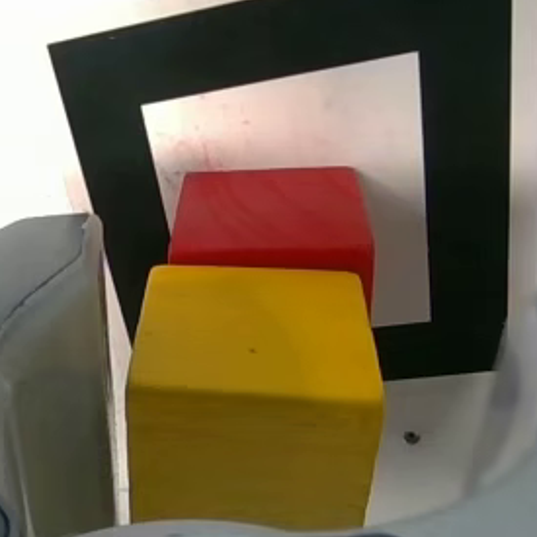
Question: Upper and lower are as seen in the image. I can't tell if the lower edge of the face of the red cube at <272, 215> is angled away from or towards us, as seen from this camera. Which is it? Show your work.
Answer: Normal (right, down, forward): [-0.01, -0.84, -0.54]
Result: Towards us.

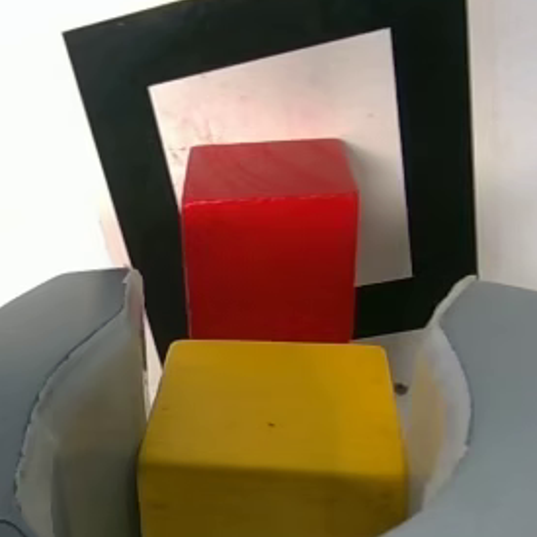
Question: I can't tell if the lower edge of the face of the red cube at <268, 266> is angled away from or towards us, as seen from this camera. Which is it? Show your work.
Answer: Normal (right, down, forward): [0.03, 0.44, -0.90]
Result: Away from us.

